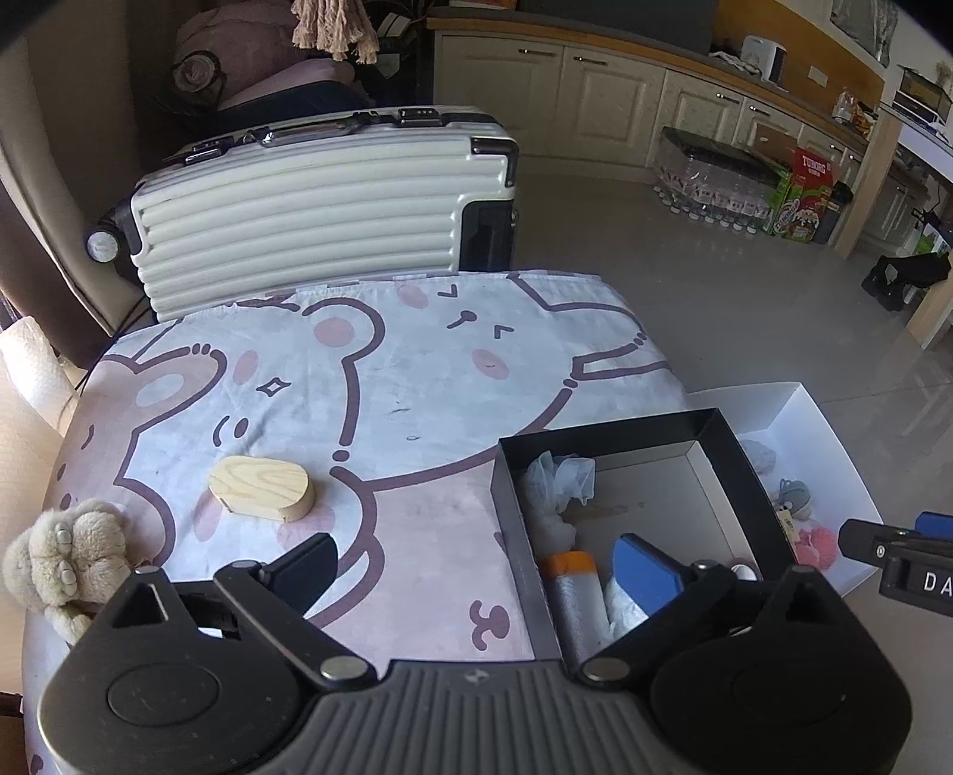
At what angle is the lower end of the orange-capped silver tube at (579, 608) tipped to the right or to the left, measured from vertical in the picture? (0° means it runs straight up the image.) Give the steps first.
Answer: Ends: lower (595, 665); upper (562, 550)
Result: 16° right
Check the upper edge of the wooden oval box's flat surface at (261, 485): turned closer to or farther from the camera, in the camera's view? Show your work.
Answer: Normal (right, down, forward): [0.05, -0.67, -0.74]
Result: farther
